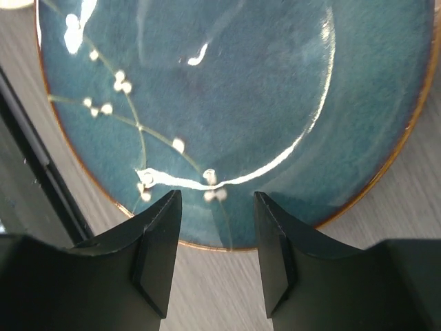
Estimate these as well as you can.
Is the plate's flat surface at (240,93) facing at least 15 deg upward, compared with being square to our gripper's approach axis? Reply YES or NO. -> YES
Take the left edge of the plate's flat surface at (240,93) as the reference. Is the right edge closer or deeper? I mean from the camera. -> Closer.
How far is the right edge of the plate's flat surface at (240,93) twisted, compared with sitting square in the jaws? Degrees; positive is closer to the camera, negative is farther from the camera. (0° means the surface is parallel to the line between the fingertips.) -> 23
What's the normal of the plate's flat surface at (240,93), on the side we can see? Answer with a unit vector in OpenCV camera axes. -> x=-0.39, y=0.26, z=-0.88
